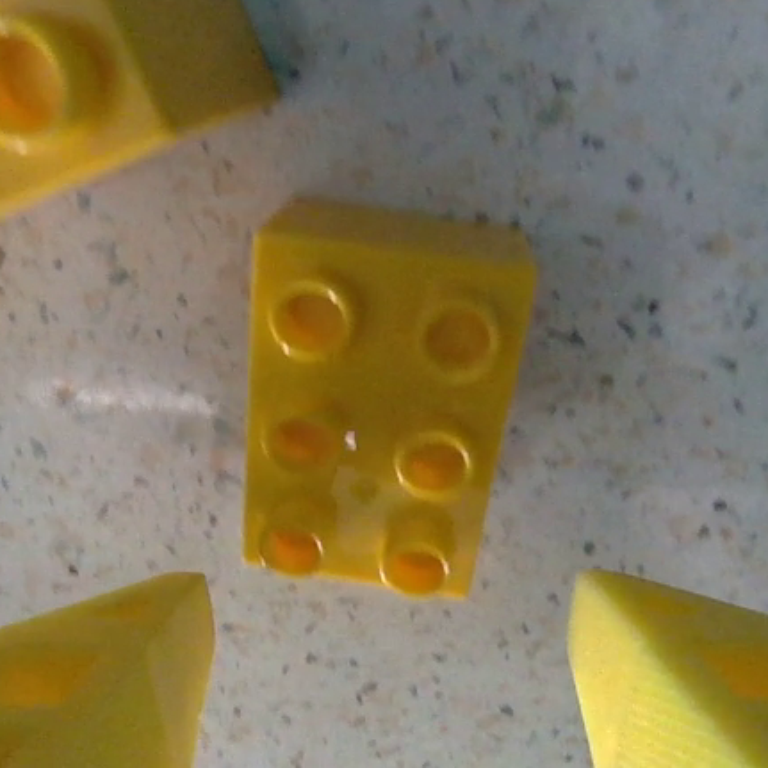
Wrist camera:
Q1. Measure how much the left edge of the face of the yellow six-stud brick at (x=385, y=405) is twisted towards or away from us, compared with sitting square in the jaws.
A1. away by 4°

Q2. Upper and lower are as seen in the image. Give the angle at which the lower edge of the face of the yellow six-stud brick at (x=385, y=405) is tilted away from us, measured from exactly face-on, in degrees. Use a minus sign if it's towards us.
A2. 28

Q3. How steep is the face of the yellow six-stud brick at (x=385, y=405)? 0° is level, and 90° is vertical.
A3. 2°

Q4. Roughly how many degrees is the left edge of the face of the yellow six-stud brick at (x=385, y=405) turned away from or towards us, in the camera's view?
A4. away by 4°

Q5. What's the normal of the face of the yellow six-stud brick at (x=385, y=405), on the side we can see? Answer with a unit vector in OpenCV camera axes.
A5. x=-0.06, y=0.44, z=-0.89

